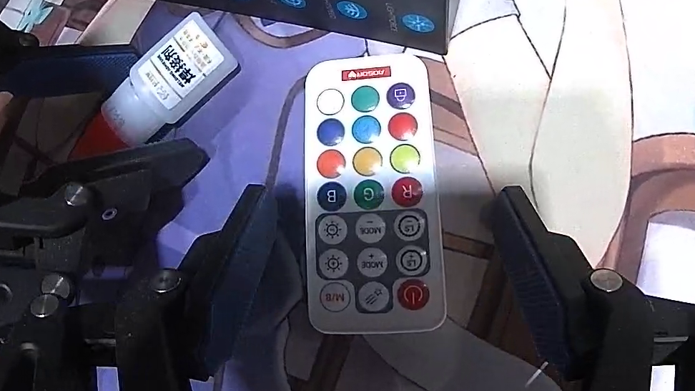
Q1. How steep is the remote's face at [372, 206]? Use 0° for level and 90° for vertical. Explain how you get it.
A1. Normal (right, down, forward): x=-0.16, y=-0.12, z=-0.98
Up: x=-0.19, y=-0.15, z=-0.97
Result: 2 deg.

